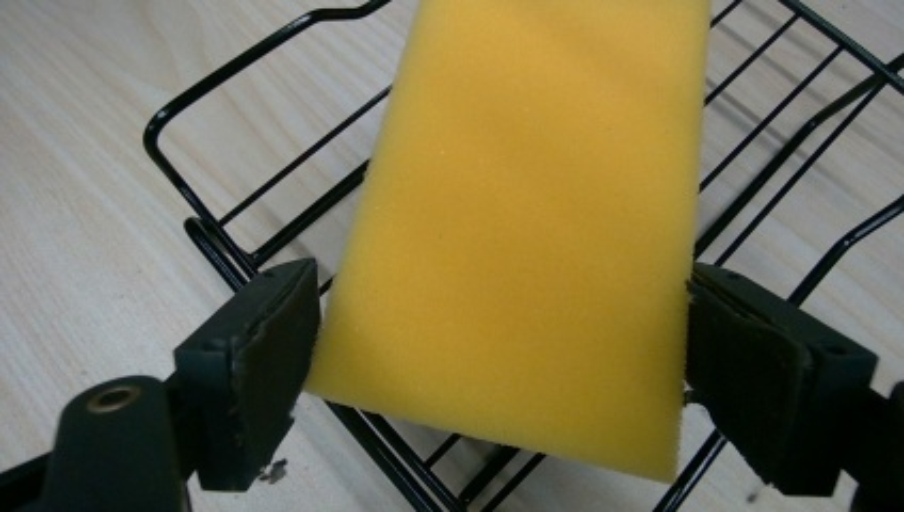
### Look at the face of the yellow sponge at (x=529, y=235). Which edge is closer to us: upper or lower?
The lower edge.

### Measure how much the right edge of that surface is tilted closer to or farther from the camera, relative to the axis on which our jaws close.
3 deg closer to the camera.

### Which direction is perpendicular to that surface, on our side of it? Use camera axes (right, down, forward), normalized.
[-0.04, -0.16, -0.99]

